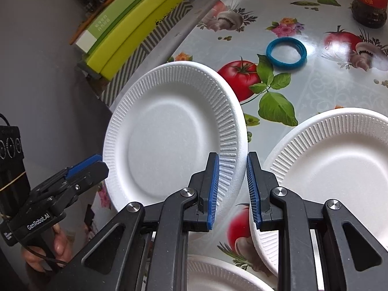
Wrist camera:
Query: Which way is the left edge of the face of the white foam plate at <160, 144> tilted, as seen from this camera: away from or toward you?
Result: Away from me.
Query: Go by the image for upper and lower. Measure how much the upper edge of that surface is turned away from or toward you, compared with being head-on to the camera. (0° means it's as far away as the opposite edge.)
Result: Away from me by 13 degrees.
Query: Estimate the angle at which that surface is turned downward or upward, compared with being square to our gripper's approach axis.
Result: Upward by 35 degrees.
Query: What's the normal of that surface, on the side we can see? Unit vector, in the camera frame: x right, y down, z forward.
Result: x=-0.49, y=-0.16, z=-0.86
